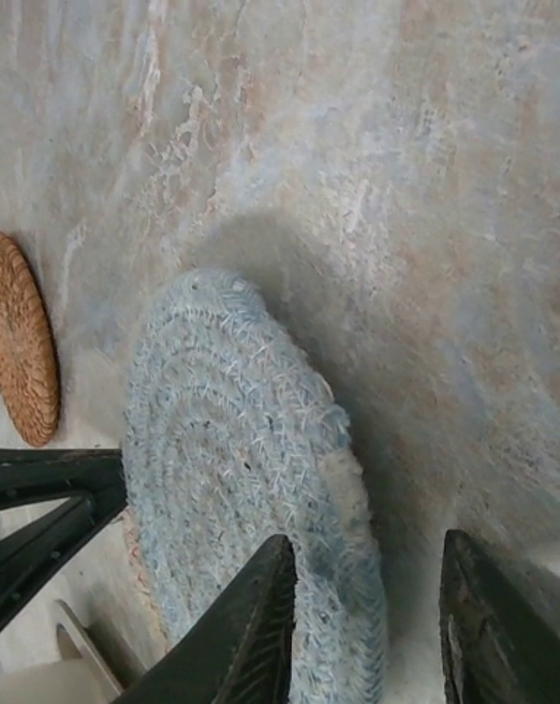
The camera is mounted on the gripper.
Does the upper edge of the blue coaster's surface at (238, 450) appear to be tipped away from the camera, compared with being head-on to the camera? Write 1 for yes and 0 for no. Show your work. Normal (right, down, forward): [-0.83, 0.08, -0.55]
Result: 0
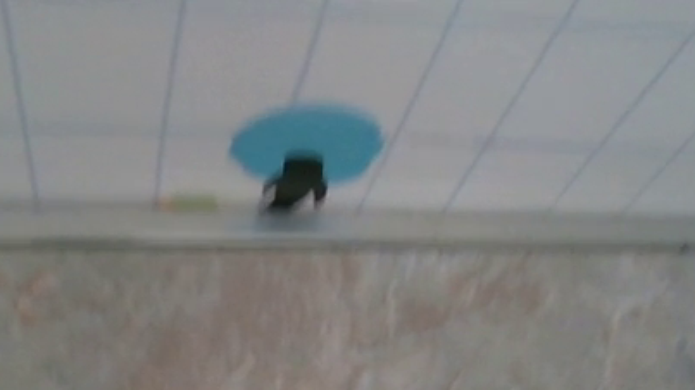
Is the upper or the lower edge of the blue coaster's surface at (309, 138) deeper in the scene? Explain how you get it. Normal (right, down, forward): [0.22, 0.72, -0.66]
Result: lower
